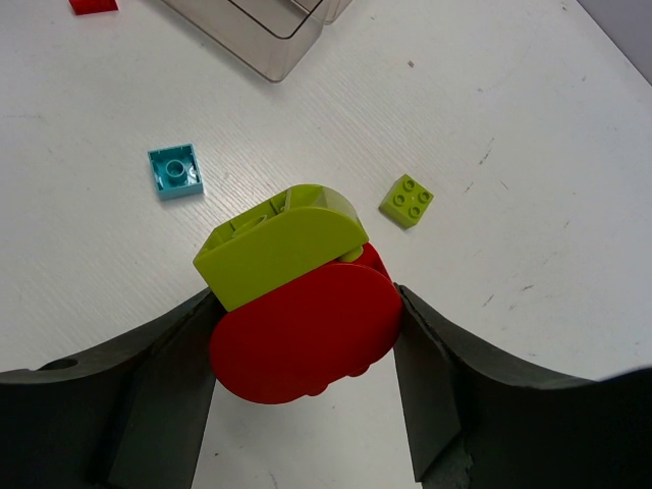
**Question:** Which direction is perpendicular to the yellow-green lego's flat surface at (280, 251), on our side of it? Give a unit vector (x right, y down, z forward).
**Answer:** [0.08, 0.34, -0.94]

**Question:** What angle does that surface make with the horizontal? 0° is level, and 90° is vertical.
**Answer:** 30°

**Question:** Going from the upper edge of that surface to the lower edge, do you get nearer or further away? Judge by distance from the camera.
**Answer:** further away

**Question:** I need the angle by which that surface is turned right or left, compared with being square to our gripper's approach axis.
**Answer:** right by 6°

